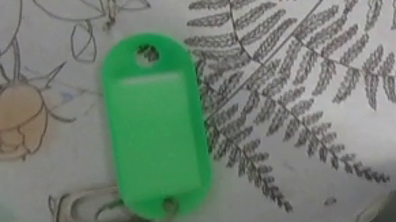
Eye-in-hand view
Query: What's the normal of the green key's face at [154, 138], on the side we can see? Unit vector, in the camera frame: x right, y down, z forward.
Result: [-0.17, -0.13, -0.98]
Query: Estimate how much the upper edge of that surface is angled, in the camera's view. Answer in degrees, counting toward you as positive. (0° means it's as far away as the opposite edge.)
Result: -5
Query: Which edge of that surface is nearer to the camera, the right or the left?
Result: Right
